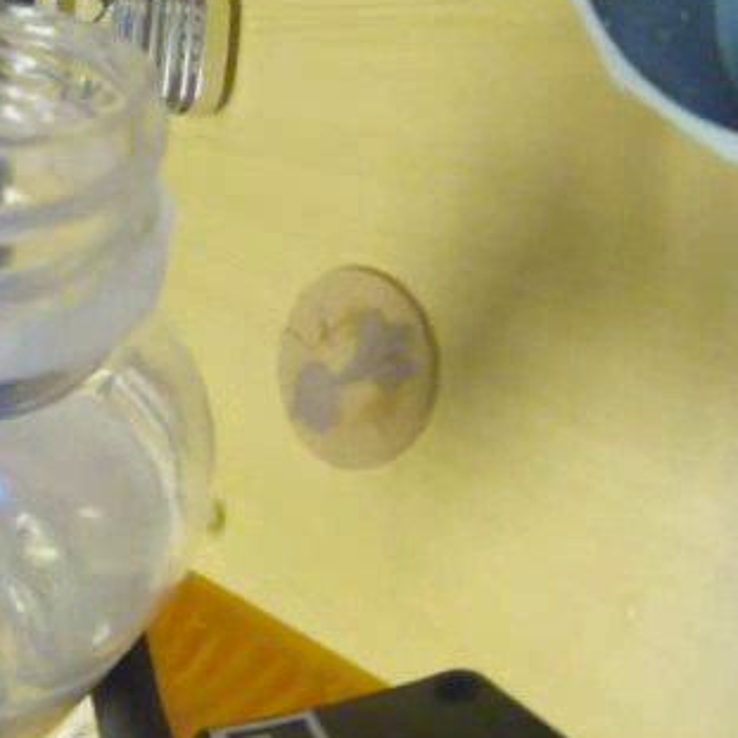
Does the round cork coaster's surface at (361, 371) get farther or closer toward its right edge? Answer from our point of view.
Closer.
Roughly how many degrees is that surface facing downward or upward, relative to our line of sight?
8 degrees down.
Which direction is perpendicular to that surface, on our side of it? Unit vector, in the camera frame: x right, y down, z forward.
[-0.65, 0.11, -0.75]
